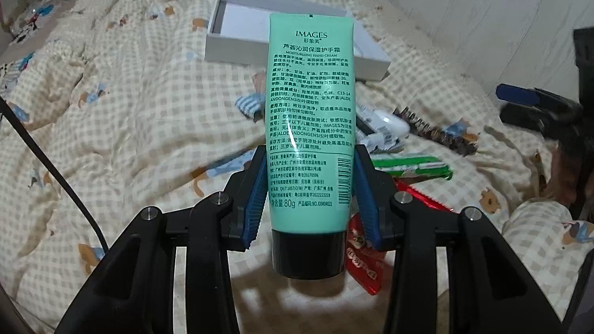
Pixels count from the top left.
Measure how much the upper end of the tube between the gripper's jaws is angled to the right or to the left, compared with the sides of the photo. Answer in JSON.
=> {"direction": "right", "degrees": 3}
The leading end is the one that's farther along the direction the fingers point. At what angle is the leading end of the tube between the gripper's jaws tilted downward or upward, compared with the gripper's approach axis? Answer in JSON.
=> {"direction": "up", "degrees": 58}
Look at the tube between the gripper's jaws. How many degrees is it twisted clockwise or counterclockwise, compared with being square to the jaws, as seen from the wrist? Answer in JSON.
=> {"direction": "CW", "degrees": 3}
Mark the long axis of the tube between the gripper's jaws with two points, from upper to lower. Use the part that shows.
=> column 316, row 13 and column 304, row 279
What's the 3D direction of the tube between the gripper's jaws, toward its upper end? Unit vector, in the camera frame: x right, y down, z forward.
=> (0.05, -1.00, -0.02)
